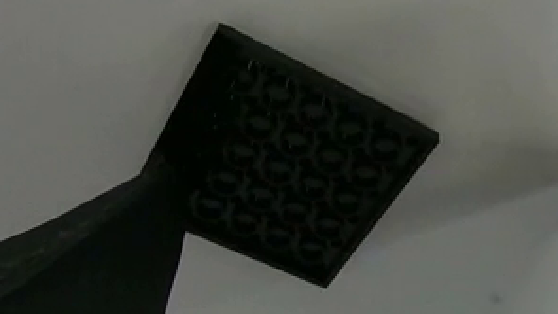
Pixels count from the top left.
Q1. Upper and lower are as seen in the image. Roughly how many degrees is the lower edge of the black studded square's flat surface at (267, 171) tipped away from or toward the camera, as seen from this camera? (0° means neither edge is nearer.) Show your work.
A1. Normal (right, down, forward): x=-0.13, y=0.58, z=-0.80
Result: away by 37 degrees

